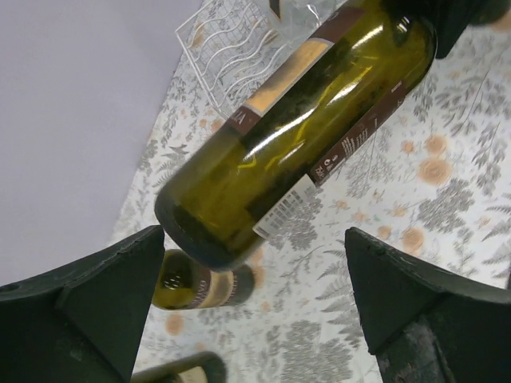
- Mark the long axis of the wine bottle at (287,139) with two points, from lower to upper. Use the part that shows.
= (183,250) and (413,7)
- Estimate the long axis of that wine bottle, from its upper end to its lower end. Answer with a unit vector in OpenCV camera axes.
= x=-0.69, y=0.72, z=0.01
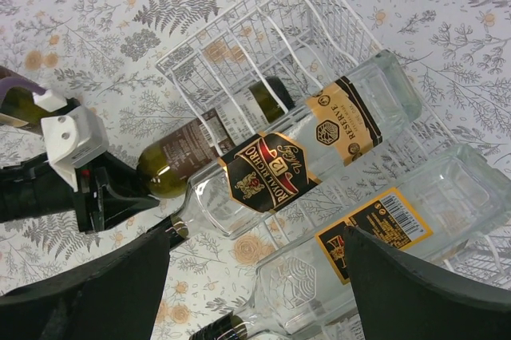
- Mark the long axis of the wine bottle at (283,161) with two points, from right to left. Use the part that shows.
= (409,79) and (169,236)
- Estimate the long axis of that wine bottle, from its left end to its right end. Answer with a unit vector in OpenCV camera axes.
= x=0.83, y=-0.55, z=-0.11
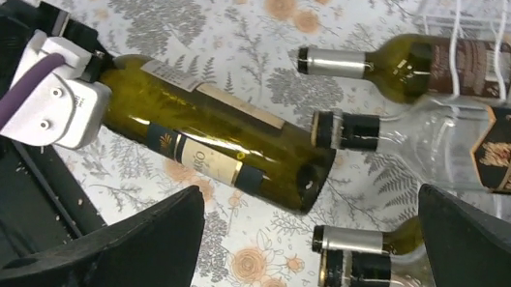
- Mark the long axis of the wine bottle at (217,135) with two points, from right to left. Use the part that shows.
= (322,184) and (97,79)
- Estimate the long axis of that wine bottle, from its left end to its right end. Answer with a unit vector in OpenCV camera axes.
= x=0.89, y=0.42, z=-0.18
